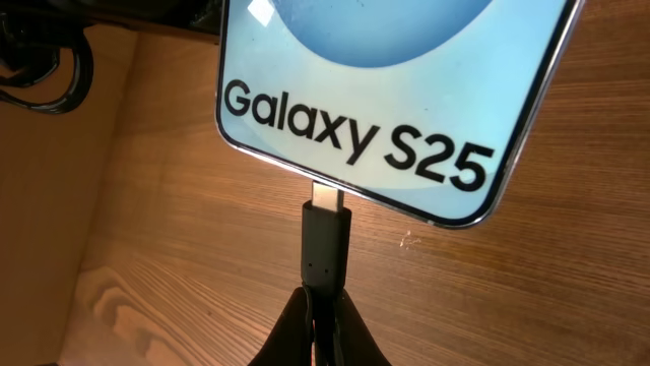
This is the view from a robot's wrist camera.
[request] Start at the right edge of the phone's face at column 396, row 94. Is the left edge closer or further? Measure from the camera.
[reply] further
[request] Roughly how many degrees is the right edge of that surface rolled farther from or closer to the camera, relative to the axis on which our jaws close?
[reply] closer by 26°
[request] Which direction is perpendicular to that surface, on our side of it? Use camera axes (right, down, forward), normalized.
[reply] (-0.43, 0.15, -0.89)
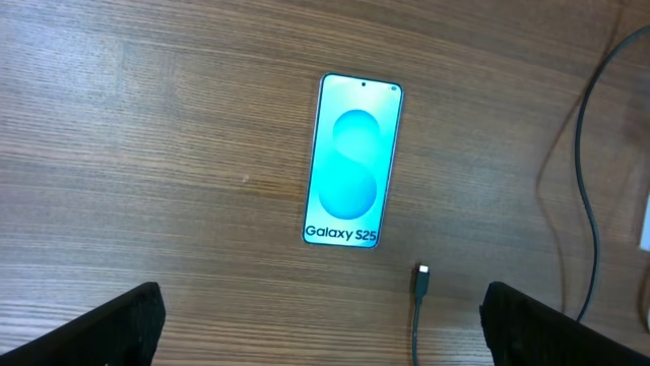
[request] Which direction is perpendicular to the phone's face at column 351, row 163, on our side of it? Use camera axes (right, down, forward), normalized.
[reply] (0.12, 0.18, -0.98)
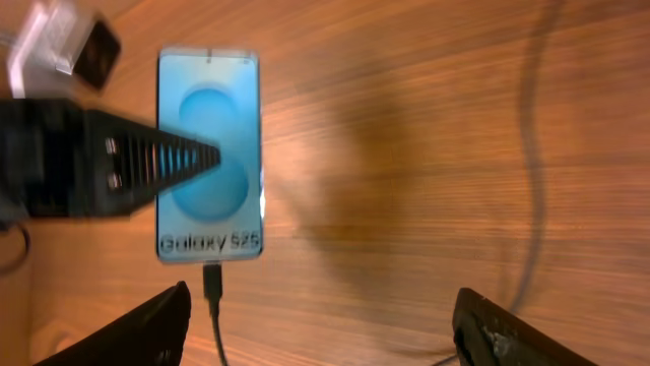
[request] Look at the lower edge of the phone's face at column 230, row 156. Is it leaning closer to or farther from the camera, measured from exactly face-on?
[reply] closer
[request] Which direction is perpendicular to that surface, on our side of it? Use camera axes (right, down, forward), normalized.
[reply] (0.16, -0.10, -0.98)
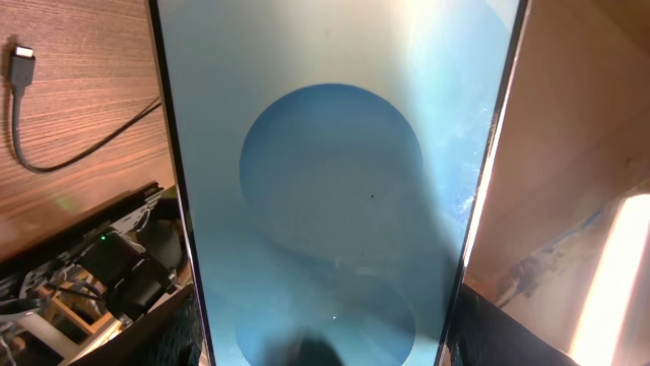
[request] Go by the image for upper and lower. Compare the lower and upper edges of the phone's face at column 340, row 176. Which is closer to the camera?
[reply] upper
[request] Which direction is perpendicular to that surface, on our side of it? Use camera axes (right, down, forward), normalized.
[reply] (0.00, 0.37, -0.93)
